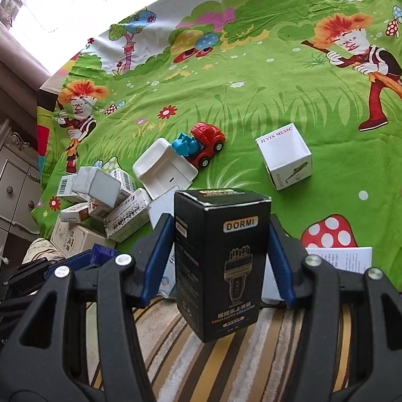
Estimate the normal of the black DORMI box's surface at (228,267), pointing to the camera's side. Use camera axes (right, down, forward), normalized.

(0.40, 0.21, -0.89)

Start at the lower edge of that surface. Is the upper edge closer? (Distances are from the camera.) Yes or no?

yes

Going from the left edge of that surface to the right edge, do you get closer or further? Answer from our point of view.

further

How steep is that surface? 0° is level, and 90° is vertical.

62°

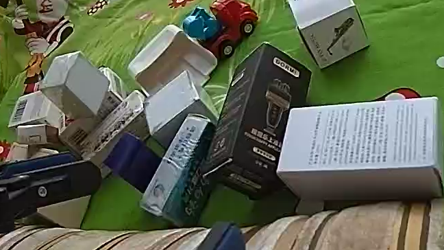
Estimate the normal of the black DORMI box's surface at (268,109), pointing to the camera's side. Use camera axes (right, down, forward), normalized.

(0.42, -0.33, -0.85)

